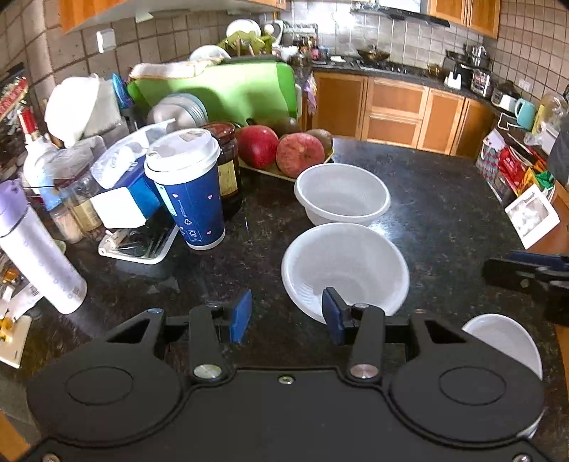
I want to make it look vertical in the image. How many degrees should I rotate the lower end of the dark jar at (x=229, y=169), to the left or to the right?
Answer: Turn it to the left by 5°
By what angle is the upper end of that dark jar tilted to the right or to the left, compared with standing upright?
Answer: To the right by 4°
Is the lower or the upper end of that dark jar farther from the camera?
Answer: The lower end
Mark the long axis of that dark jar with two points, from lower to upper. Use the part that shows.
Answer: (x=234, y=218) and (x=225, y=121)
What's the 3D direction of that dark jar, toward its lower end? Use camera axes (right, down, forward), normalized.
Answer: x=-0.02, y=0.77, z=0.64
